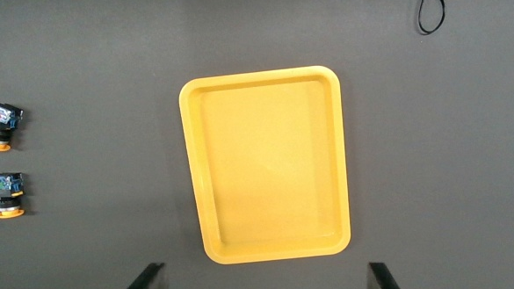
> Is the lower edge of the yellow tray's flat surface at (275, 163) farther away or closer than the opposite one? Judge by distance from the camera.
farther away
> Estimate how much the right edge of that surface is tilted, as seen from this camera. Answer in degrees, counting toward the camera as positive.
1
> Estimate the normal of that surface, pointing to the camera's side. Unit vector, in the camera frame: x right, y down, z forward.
x=-0.08, y=0.18, z=-0.98
